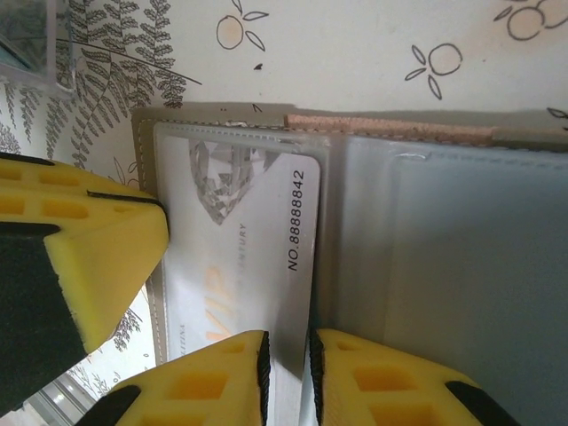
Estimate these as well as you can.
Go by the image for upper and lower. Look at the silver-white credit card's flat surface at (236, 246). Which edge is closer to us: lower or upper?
Upper
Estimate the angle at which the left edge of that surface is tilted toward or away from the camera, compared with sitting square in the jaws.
35° away
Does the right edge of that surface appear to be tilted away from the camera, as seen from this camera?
Nope
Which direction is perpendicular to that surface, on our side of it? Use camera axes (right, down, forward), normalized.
[-0.58, 0.24, -0.78]
